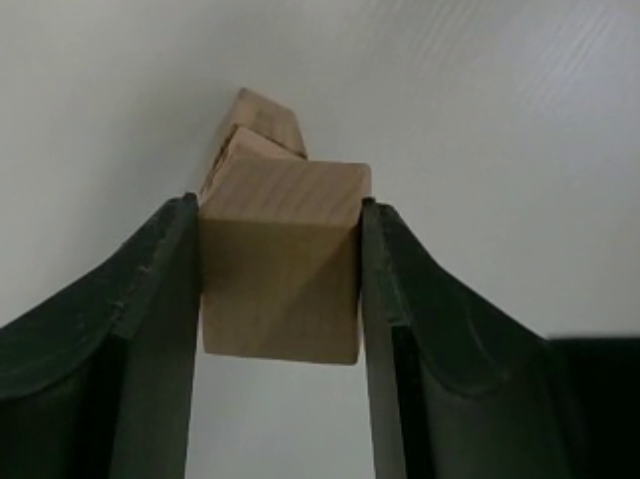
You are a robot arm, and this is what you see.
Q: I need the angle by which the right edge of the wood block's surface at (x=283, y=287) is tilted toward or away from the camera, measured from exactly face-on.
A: 7 degrees toward
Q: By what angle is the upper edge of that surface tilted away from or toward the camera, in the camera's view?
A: 34 degrees toward
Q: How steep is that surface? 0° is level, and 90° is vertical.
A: 15 degrees
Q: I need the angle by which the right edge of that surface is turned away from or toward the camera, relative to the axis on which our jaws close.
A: 4 degrees toward
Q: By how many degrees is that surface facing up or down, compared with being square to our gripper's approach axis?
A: 29 degrees up
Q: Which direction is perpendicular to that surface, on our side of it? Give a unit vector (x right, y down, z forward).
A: [-0.06, 0.50, -0.86]
